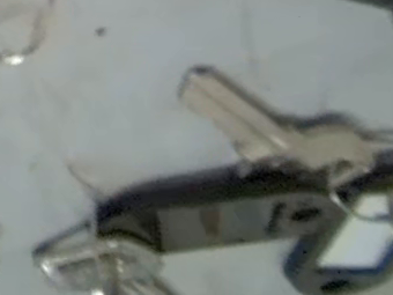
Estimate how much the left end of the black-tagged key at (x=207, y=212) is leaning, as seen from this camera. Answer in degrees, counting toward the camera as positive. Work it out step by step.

Ends: left (x=95, y=225); right (x=331, y=198)
Axis, right to left (right, down, forward): x=-0.89, y=0.26, z=-0.37
Result: 21

